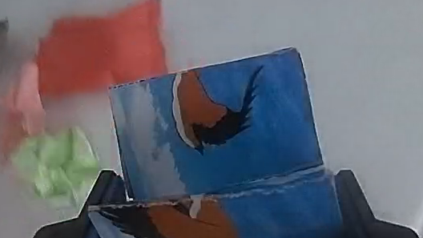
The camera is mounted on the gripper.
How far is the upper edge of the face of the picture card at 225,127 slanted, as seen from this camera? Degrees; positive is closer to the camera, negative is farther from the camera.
-8
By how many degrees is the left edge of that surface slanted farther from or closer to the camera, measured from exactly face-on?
Farther by 4 deg
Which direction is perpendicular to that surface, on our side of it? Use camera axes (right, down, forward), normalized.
(-0.10, -0.15, -0.98)
